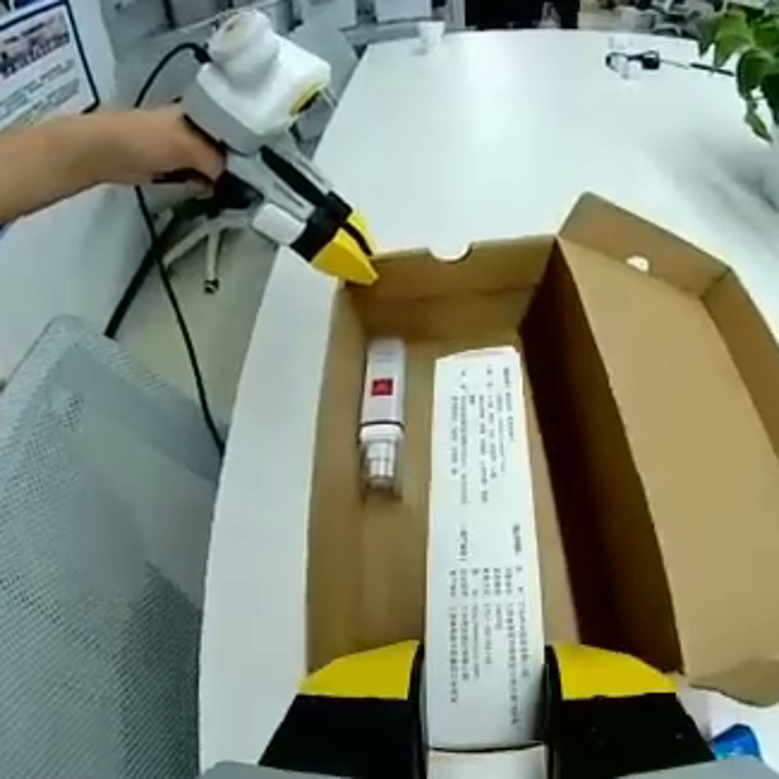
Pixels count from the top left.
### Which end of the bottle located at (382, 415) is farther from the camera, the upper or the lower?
Upper

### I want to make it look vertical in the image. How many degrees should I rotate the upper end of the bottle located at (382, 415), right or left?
Turn it left by 3°

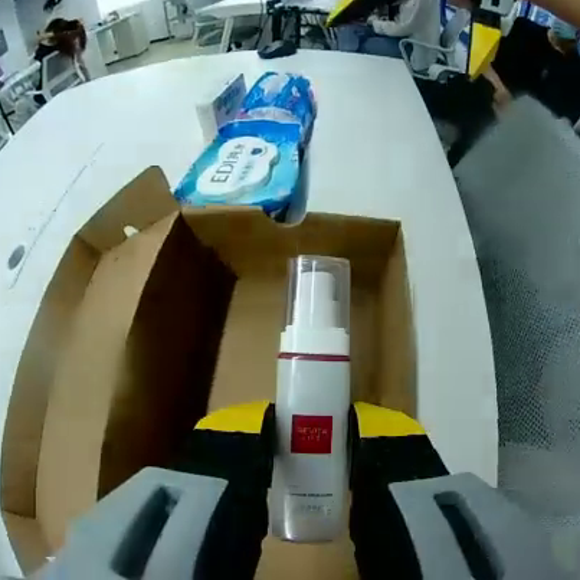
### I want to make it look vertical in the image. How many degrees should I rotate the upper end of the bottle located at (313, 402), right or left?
Turn it left by 3°

